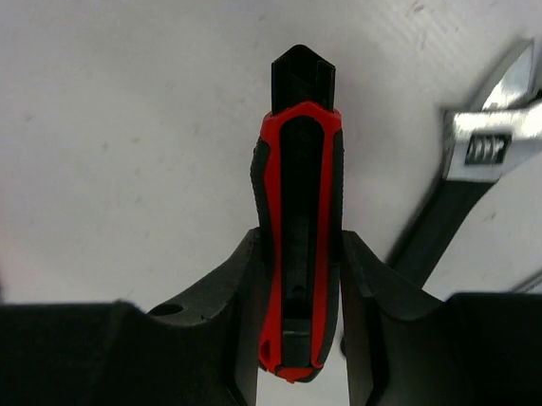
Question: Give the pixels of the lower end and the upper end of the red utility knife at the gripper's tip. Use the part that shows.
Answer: (304, 381) and (296, 45)

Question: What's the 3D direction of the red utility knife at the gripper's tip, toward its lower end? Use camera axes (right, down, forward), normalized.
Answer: x=0.05, y=0.92, z=0.39

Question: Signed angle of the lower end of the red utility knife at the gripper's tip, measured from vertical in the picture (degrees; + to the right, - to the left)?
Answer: 1

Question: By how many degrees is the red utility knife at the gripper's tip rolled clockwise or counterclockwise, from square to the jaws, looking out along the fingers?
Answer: 1 deg counterclockwise

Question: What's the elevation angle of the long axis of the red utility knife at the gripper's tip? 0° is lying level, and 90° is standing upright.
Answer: 7 deg

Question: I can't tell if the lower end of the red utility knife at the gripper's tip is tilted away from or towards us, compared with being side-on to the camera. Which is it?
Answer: Away from us

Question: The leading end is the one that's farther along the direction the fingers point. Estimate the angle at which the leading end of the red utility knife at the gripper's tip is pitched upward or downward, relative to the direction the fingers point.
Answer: 62 deg upward

